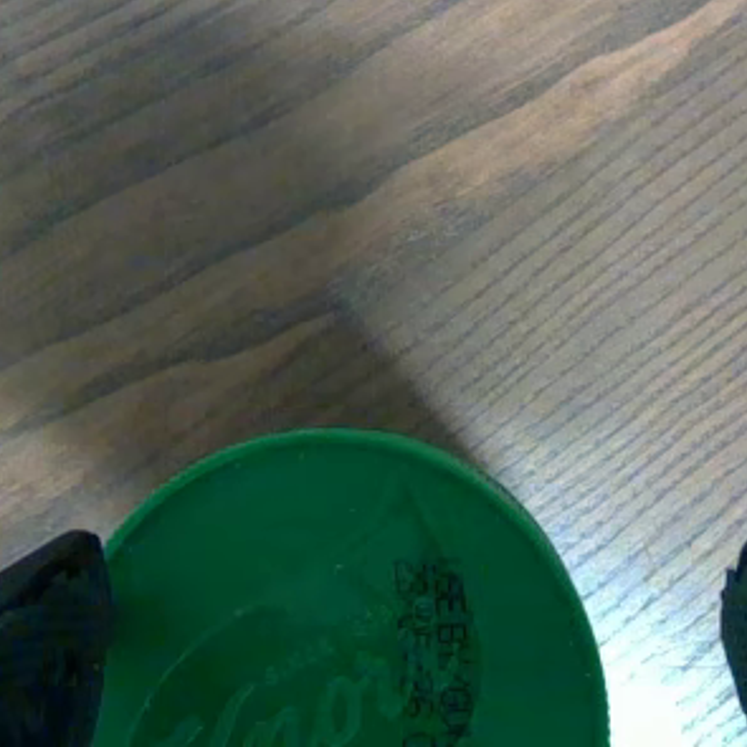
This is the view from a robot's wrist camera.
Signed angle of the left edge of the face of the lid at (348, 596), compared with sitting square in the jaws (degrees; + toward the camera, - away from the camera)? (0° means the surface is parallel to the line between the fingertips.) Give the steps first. Normal (right, down, forward): x=-0.04, y=-0.10, z=-0.99
Line between the fingertips: x=1.00, y=0.01, z=-0.05
Result: 0
